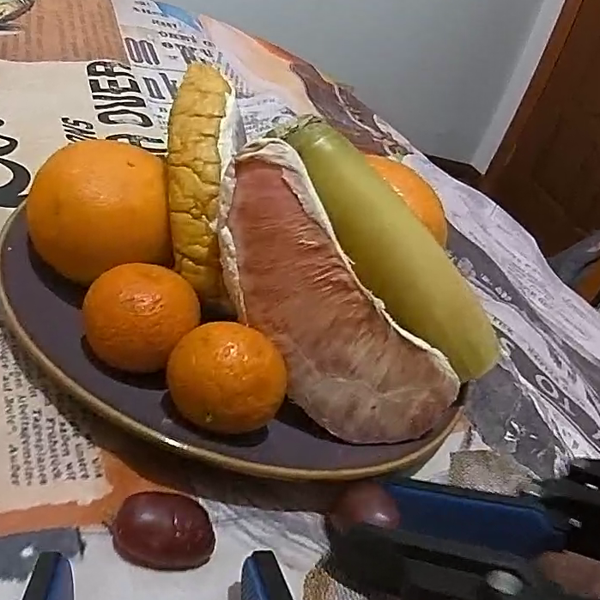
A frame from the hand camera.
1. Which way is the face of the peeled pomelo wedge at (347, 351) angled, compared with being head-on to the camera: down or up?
Down.
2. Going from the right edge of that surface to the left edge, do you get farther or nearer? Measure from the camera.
Nearer.
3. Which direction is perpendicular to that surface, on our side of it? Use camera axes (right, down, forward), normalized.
x=0.08, y=0.20, z=-0.98
